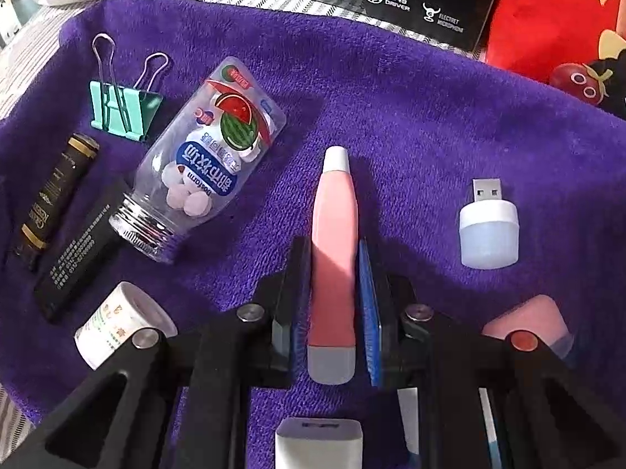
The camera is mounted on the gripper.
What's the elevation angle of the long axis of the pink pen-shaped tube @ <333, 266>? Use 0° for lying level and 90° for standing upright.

1 degree

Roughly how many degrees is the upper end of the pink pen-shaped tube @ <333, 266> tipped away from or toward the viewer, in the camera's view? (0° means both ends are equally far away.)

11 degrees away

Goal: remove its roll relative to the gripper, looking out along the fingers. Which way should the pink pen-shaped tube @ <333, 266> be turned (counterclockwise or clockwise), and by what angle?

turn it 3 degrees CCW

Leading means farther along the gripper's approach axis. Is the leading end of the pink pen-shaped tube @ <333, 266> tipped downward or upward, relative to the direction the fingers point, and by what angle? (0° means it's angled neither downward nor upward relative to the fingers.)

47 degrees up

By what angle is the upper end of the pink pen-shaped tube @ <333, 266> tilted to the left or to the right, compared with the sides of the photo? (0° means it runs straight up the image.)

2 degrees right

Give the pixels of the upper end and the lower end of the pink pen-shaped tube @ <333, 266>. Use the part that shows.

<338, 146> and <328, 385>

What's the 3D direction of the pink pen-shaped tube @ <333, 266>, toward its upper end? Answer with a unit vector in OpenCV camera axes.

x=0.06, y=-0.96, z=0.26

